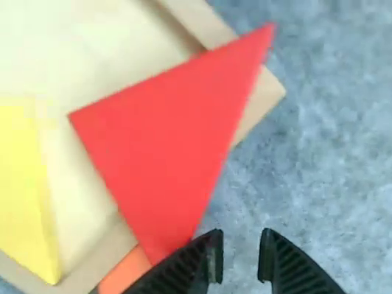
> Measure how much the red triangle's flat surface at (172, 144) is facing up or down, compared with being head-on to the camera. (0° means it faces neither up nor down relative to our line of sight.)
16 degrees down
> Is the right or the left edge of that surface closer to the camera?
Right
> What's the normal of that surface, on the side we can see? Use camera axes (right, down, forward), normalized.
x=-0.23, y=0.26, z=-0.94
